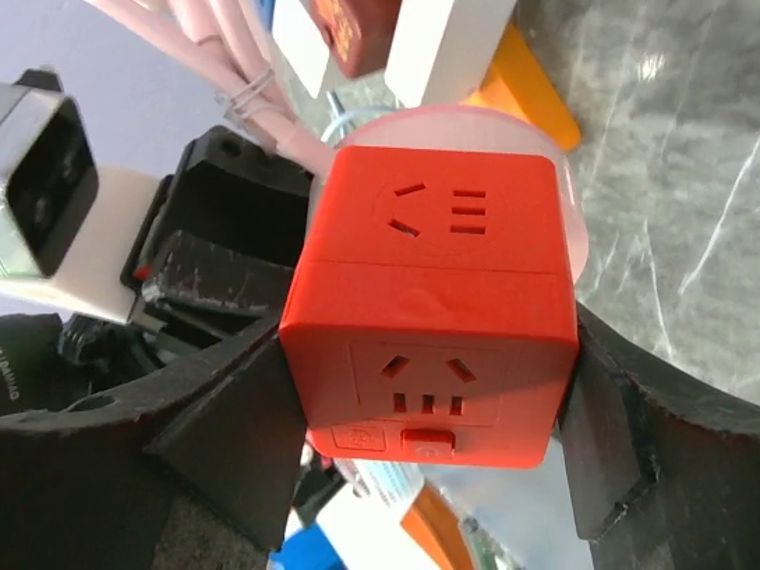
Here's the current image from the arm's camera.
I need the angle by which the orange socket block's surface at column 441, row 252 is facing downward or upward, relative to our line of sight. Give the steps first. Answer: Normal (right, down, forward): [-0.08, -0.62, -0.78]
Result: 42 degrees upward.
